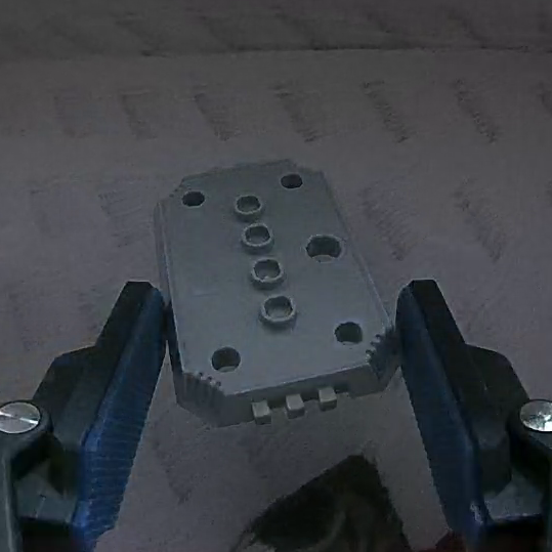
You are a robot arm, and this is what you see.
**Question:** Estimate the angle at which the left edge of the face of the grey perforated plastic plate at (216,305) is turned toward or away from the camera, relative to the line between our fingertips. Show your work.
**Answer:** Normal (right, down, forward): (-0.07, -0.63, -0.77)
Line between the fingertips: (1.00, 0.00, -0.01)
Result: Away by 4 degrees.

